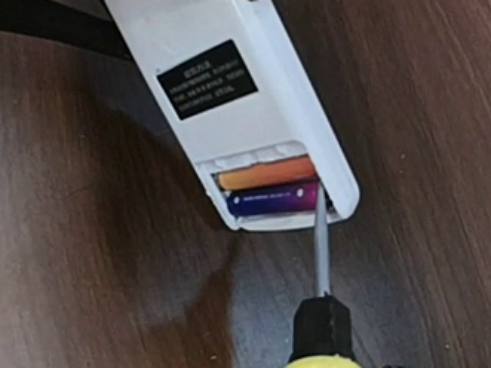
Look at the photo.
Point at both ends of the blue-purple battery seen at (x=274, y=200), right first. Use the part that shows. (x=319, y=194) and (x=228, y=206)
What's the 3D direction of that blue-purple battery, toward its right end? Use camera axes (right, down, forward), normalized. (0.69, -0.12, -0.72)
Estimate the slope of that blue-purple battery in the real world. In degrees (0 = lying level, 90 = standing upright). 54°
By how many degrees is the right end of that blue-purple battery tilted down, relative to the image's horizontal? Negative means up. -7
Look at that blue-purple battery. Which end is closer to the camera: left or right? right
